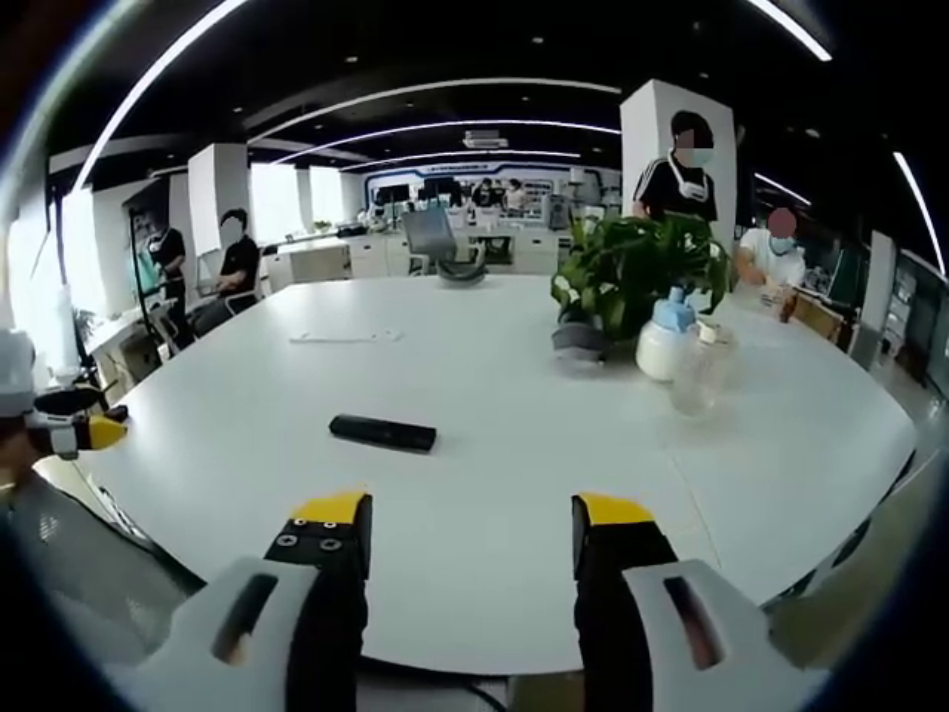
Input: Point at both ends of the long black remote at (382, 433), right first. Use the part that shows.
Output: (435, 441) and (330, 423)
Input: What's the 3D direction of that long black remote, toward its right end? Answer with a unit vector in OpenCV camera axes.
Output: [0.98, 0.06, -0.17]
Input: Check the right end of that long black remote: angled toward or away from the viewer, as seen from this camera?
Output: toward the viewer
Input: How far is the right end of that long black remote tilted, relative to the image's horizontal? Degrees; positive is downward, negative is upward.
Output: 9
